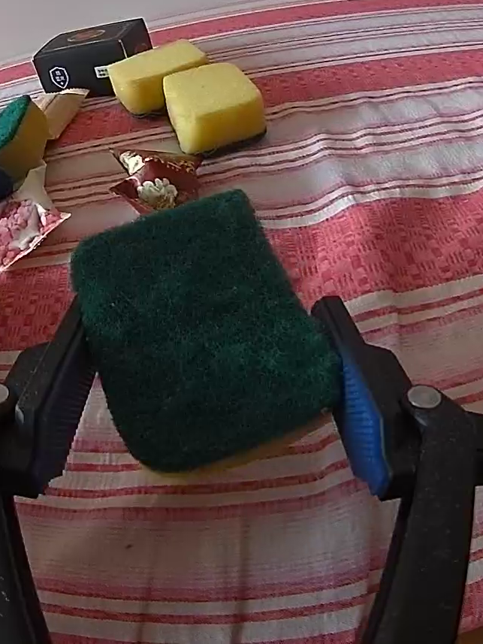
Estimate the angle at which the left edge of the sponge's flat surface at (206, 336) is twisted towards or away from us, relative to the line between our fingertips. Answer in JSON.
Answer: {"direction": "away", "degrees": 6}
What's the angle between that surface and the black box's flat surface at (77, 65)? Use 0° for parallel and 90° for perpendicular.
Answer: 69°
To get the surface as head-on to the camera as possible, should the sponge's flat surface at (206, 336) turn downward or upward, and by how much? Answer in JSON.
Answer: {"turn": "down", "degrees": 18}
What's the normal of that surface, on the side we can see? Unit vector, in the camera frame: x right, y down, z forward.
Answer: x=-0.03, y=-0.34, z=-0.94
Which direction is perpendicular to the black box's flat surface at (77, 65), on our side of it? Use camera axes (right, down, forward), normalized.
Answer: x=-0.14, y=0.75, z=-0.65
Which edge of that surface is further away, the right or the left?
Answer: the left edge
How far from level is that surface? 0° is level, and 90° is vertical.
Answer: 83°
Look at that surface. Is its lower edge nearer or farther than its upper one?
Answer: farther
